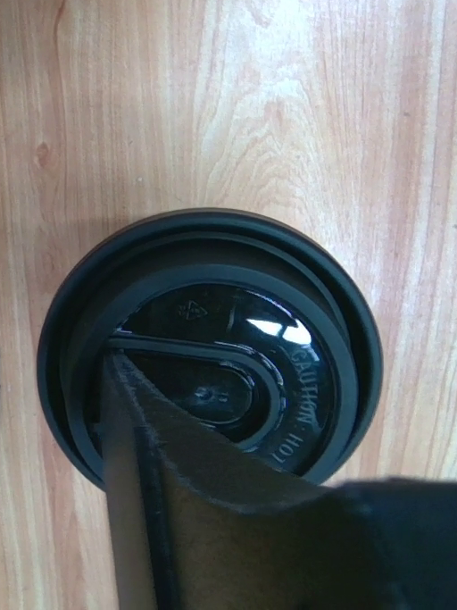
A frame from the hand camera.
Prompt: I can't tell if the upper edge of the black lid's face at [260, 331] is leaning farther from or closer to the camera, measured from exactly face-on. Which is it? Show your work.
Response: Normal (right, down, forward): (0.08, 0.27, -0.96)
Result: Closer to the camera

